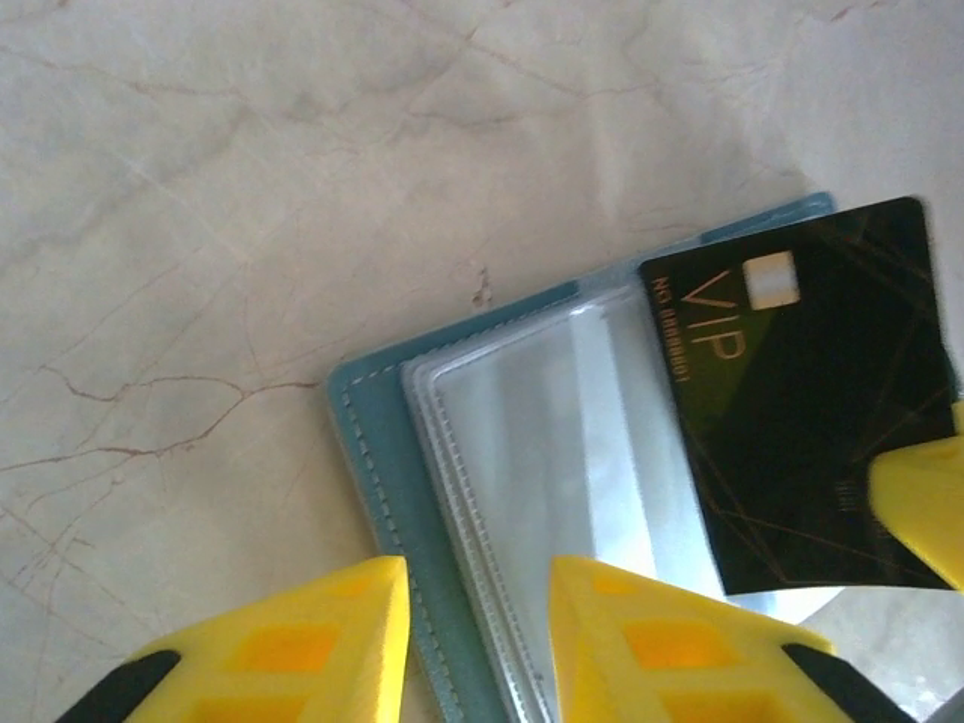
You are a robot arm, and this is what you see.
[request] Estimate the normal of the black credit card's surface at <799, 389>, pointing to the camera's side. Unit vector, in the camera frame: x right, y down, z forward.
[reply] [-0.40, 0.20, -0.90]
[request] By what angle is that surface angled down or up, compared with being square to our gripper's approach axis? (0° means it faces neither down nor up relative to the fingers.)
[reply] Up by 14 degrees
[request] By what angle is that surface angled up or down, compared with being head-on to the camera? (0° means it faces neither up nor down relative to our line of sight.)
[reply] Down by 14 degrees
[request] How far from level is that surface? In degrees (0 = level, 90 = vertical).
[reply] 54 degrees
